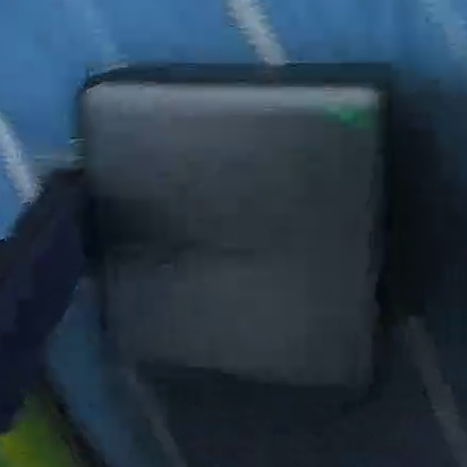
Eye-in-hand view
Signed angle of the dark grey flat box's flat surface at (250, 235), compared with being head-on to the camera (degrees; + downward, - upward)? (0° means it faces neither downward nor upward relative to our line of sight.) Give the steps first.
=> Normal (right, down, forward): (-0.21, 0.39, -0.89)
Result: 24
